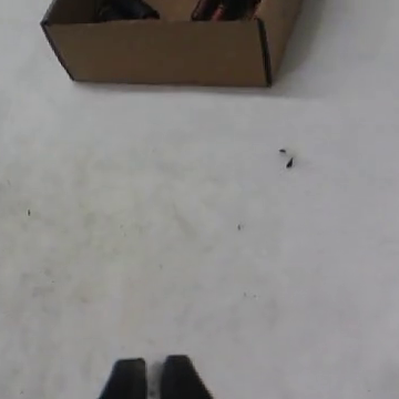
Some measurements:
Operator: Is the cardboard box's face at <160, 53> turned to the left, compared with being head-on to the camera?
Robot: yes
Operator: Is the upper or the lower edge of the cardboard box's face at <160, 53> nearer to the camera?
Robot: the upper edge
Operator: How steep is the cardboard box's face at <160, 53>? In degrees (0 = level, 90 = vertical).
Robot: 90°
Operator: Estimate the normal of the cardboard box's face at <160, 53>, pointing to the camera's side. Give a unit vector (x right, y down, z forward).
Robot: (-0.28, 0.83, -0.48)
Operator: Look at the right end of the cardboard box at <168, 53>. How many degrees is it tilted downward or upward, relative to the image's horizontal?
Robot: downward by 1°
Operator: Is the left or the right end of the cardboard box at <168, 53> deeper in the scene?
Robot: the left end
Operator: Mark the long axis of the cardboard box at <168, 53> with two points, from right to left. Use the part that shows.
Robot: <295, 55> and <43, 51>
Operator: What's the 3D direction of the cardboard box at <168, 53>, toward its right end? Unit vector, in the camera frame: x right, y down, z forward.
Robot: (0.93, 0.13, -0.34)
